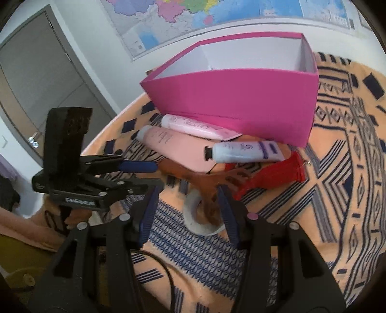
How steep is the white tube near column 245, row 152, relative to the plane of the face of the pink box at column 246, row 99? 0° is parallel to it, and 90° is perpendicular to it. 34 deg
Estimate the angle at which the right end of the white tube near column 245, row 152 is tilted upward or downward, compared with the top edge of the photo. 1 deg up
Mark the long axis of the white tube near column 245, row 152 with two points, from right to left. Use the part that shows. column 285, row 151 and column 204, row 153
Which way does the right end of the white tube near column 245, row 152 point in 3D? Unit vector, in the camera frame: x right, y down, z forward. (1.00, -0.02, 0.05)
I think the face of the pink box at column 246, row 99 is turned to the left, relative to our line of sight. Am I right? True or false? true
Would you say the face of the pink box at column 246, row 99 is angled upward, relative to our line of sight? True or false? false
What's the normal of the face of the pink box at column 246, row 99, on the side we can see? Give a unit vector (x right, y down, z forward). (-0.53, 0.78, -0.34)
